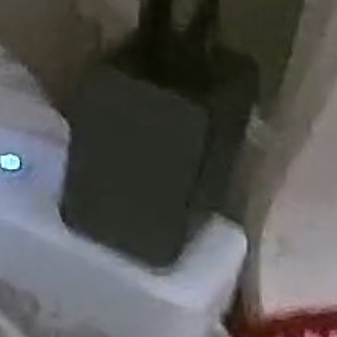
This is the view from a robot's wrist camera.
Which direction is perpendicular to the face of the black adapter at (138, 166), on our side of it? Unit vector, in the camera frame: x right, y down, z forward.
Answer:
[-0.42, 0.47, -0.78]
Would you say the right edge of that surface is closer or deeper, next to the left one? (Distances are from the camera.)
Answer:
Closer.
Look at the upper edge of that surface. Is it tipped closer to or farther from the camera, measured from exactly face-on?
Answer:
Closer.
